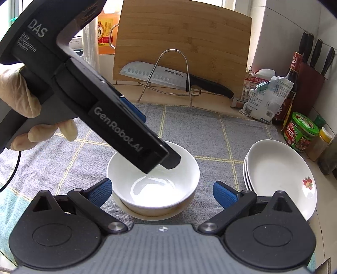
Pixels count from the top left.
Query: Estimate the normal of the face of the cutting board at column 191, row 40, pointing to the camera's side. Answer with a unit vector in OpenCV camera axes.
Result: [-0.02, 0.39, -0.92]
